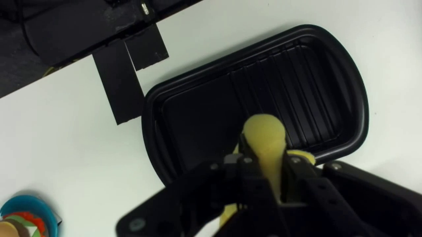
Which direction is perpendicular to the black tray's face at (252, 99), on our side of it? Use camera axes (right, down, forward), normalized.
[-0.15, 0.03, -0.99]
